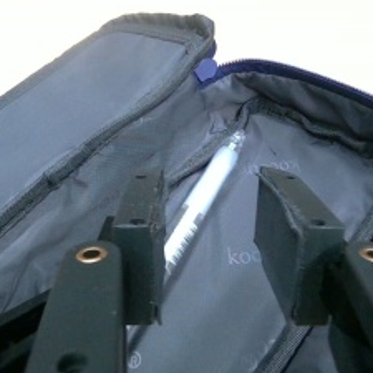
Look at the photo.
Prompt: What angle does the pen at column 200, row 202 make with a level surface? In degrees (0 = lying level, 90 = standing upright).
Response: 0°

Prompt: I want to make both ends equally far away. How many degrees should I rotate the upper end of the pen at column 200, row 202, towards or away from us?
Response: turn it 27° towards us

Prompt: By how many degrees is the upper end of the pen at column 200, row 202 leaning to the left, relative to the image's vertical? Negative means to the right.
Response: -29

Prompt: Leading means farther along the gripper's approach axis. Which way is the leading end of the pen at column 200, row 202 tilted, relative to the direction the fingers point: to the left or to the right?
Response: right

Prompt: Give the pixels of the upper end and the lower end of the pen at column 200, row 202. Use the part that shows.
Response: column 241, row 129 and column 159, row 277

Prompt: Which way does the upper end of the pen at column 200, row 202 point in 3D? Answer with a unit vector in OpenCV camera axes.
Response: (0.45, -0.77, 0.44)

